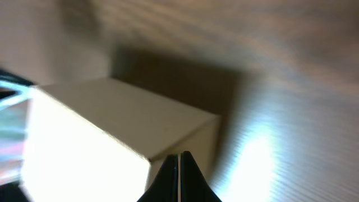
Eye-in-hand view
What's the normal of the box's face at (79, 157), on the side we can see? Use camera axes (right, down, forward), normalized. x=-0.56, y=0.09, z=-0.83
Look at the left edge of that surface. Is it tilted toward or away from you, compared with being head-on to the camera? away from me
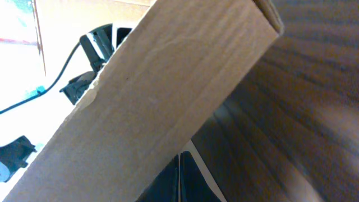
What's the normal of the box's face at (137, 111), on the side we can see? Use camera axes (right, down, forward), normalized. x=0.19, y=0.33, z=-0.93
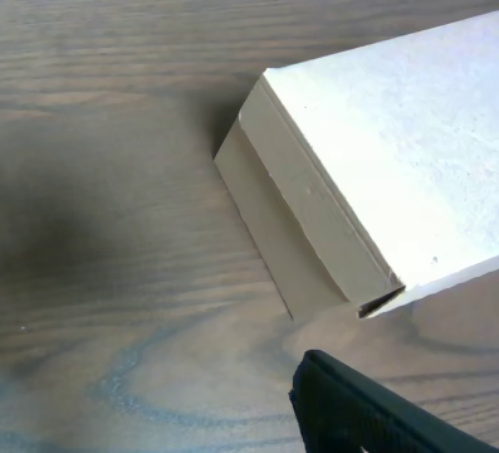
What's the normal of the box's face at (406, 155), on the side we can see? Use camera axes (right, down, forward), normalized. x=0.34, y=-0.40, z=-0.85
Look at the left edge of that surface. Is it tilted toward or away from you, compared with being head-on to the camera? toward me
